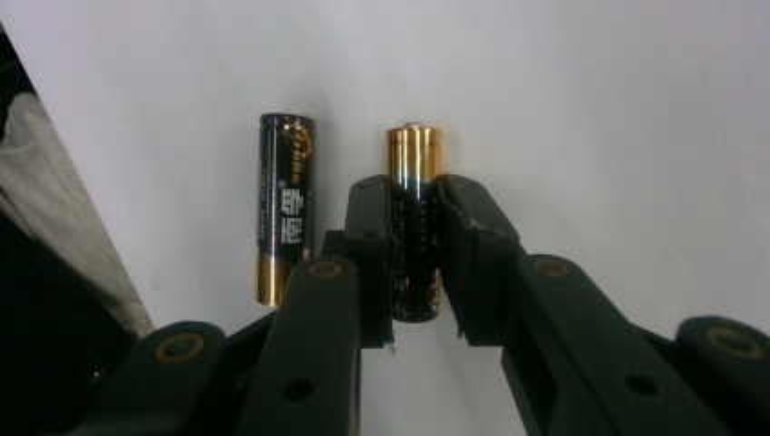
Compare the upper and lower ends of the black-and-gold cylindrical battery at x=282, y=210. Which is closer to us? the upper end
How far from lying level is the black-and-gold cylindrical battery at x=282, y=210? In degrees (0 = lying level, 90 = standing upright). 1°
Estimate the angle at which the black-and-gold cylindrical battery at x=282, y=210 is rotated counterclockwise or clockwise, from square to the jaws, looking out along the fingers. clockwise by 6°
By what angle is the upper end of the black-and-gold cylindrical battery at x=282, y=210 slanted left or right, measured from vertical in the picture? right by 4°
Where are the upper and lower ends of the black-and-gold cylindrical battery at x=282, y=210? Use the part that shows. x=289, y=114 and x=275, y=306
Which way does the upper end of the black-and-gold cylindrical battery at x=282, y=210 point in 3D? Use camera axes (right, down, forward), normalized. (0.10, -0.99, -0.13)
